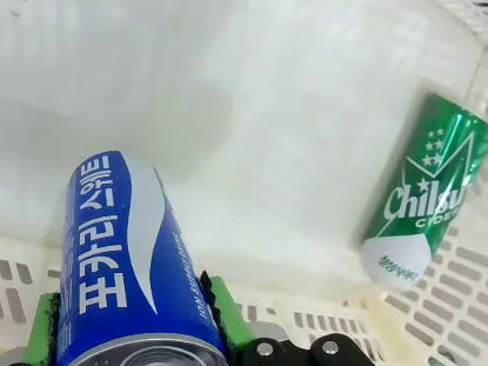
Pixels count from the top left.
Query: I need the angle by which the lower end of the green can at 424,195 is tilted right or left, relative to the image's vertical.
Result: 25° left.
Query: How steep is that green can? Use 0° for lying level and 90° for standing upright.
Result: 2°.
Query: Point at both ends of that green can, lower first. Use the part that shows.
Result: 379,281 and 460,105
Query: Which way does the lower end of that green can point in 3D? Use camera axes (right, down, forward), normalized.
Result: (-0.36, 0.89, 0.27)
